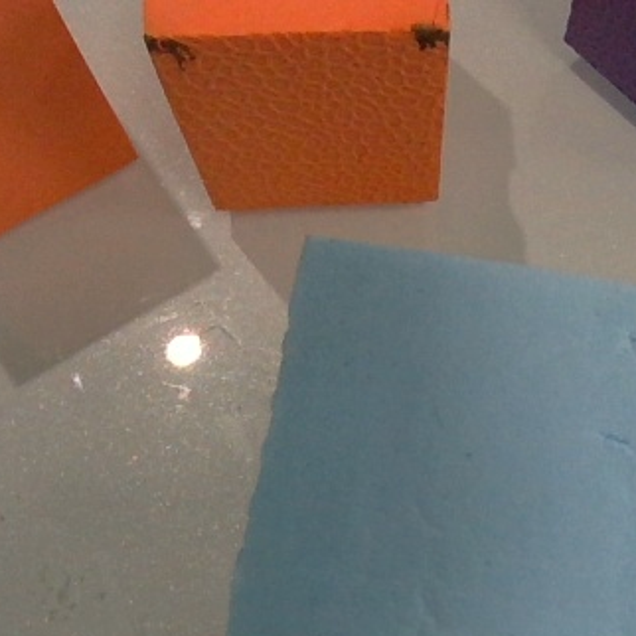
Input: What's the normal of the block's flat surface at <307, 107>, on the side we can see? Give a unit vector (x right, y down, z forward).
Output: (0.03, 0.91, -0.41)
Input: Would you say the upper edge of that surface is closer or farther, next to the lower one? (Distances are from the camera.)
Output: Closer
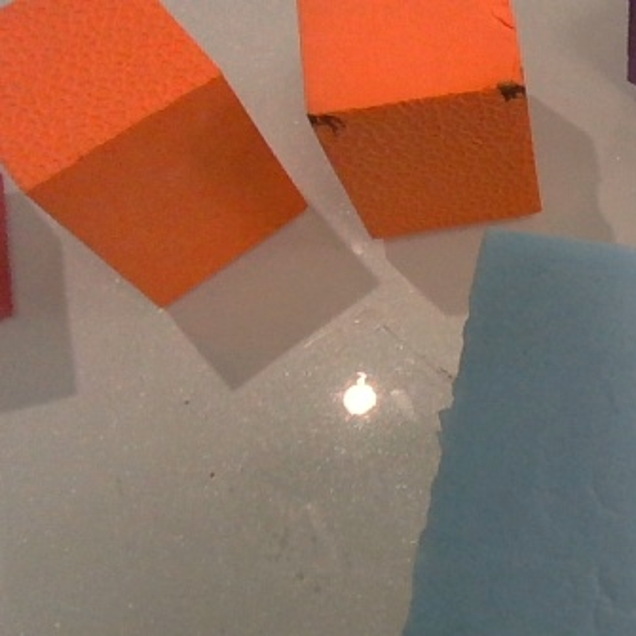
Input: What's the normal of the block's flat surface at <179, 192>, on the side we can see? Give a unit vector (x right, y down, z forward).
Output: (0.54, 0.67, -0.51)
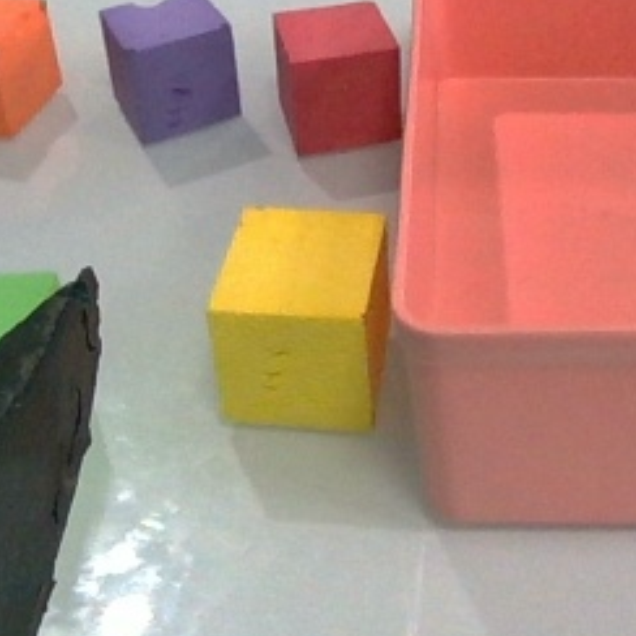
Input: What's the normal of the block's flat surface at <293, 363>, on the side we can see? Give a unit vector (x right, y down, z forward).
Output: (-0.20, 0.70, -0.69)
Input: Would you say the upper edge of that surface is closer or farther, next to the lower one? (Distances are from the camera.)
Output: Closer
